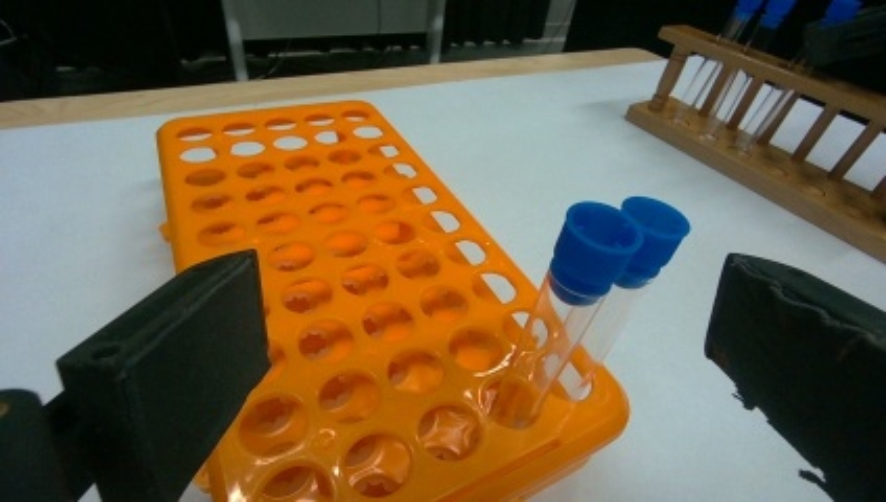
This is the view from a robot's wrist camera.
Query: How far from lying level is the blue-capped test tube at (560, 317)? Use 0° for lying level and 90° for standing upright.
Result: 86 degrees
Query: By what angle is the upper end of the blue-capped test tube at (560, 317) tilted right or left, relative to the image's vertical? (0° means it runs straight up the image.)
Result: Right by 27 degrees
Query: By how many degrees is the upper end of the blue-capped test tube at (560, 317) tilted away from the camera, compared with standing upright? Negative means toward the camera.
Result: -4
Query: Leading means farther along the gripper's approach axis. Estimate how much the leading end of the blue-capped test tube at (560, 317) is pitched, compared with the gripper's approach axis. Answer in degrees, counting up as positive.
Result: -62
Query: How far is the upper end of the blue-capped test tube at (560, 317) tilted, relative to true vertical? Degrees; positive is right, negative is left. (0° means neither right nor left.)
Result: 2
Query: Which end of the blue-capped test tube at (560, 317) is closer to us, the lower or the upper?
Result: Upper
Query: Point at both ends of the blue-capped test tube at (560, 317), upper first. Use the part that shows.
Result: (615, 209) and (505, 426)
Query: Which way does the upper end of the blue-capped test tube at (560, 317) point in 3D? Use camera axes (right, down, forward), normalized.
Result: [0.11, -0.69, -0.71]
